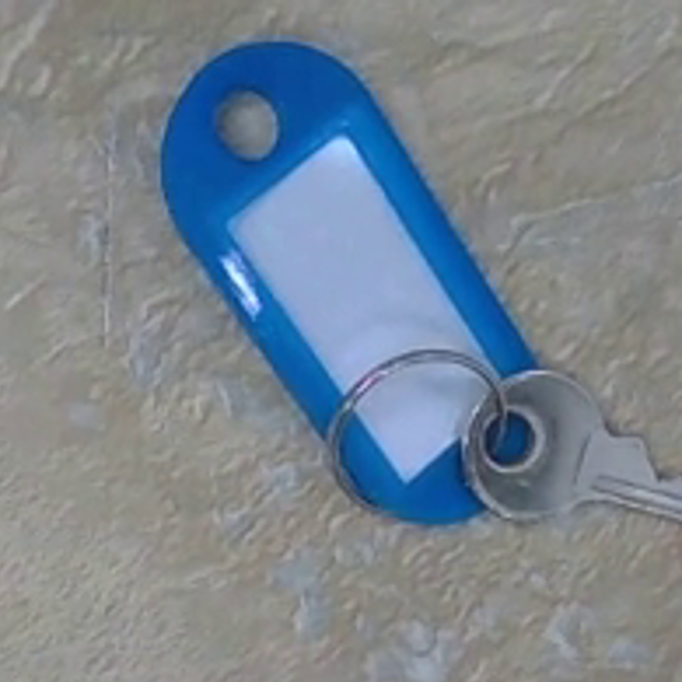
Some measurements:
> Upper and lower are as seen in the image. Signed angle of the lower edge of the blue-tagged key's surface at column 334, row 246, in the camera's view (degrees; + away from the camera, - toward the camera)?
-7
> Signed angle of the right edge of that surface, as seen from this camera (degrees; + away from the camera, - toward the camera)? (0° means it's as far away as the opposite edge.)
10
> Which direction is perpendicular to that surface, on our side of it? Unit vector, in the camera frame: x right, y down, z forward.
x=0.18, y=-0.07, z=-0.98
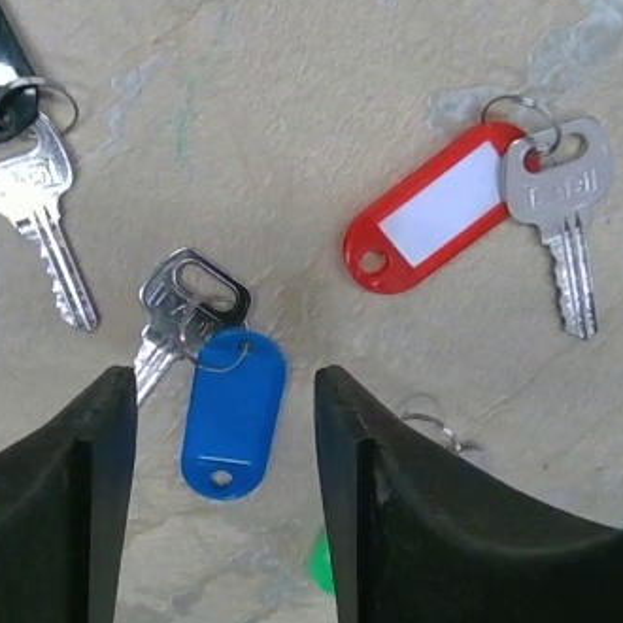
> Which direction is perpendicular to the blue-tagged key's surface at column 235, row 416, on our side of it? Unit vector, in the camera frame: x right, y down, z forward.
x=0.08, y=0.39, z=-0.92
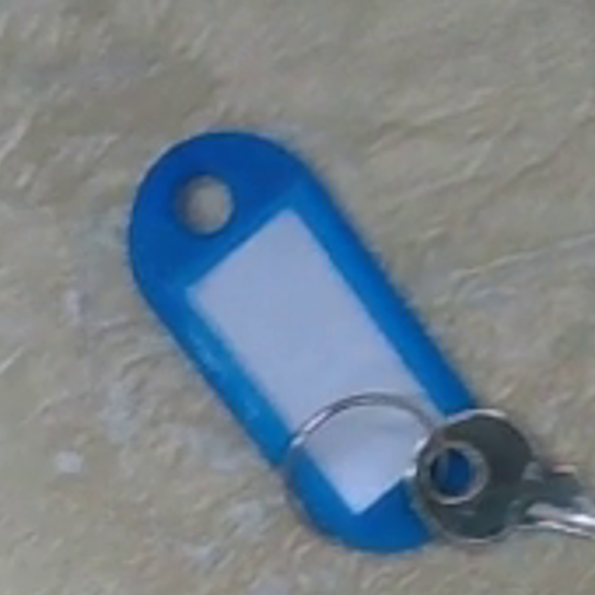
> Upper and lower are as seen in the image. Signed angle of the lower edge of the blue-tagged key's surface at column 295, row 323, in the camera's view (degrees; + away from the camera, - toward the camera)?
-7
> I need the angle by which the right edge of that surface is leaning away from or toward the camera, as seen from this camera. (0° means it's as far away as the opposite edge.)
3 degrees away
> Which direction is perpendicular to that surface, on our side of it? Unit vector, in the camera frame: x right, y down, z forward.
x=0.05, y=-0.14, z=-0.99
